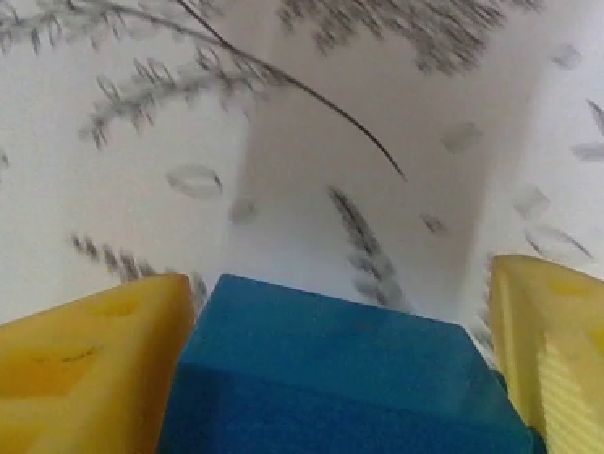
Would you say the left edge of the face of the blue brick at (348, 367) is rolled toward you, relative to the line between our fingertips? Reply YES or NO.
YES
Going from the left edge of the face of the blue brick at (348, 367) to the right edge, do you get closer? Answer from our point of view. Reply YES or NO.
NO
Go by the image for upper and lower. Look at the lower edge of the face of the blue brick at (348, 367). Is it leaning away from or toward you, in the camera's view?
toward me
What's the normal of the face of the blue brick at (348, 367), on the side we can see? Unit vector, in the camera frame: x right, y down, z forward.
x=0.18, y=-0.96, z=-0.23
